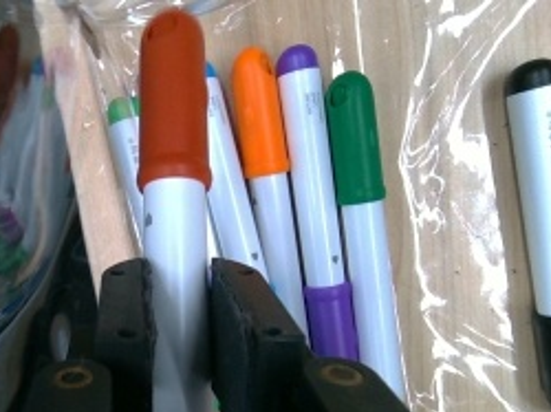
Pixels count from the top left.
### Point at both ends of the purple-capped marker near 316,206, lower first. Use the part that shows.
336,361 and 295,46

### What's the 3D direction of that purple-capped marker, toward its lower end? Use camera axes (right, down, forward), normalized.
[0.15, 0.99, 0.02]

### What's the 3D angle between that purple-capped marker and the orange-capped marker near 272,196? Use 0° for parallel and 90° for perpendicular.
3°.

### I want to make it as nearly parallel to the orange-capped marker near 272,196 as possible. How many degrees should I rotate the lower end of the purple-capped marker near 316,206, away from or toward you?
Turn it away from me by 2°.

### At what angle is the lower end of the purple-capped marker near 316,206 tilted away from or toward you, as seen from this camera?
Away by 2°.

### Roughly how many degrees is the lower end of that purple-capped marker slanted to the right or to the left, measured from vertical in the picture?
Right by 8°.

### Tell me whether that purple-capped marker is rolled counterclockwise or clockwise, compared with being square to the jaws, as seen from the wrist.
CCW.

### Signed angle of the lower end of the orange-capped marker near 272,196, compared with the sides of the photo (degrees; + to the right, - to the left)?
10

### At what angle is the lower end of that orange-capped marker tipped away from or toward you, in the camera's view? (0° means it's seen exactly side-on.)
Away by 2°.

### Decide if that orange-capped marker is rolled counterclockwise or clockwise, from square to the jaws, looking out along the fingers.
CCW.

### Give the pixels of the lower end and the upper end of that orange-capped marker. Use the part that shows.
295,337 and 246,48

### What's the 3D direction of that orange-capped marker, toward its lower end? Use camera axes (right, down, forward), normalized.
[0.18, 0.98, 0.06]

